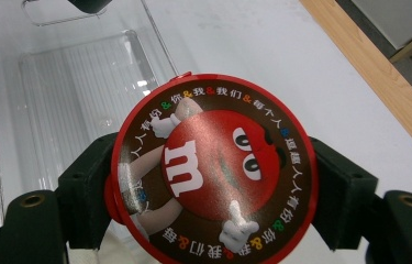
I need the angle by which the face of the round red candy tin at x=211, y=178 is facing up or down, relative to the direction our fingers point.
32° up
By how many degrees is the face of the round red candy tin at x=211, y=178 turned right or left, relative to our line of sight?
8° right
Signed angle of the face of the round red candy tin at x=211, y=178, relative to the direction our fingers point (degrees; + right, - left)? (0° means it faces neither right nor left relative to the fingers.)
2
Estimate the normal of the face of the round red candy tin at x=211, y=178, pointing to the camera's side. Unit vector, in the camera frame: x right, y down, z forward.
[0.12, -0.26, -0.96]
